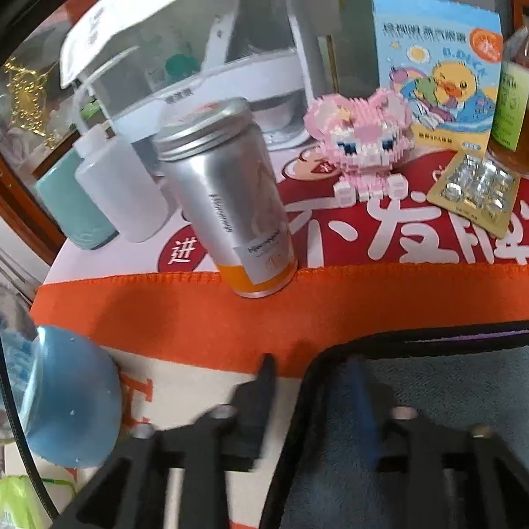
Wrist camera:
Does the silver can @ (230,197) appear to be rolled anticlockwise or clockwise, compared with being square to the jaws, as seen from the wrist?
anticlockwise
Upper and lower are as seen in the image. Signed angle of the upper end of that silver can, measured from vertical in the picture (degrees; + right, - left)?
-23
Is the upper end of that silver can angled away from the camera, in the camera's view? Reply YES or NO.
NO
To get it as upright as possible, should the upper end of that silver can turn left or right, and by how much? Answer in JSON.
{"turn": "left", "degrees": 2}
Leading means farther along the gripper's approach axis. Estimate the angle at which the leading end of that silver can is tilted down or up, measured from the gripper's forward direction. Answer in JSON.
{"direction": "down", "degrees": 54}
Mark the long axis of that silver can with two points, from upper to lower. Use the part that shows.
(191,102) and (273,292)
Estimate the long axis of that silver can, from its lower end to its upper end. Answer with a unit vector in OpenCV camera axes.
(-0.31, -0.69, -0.65)
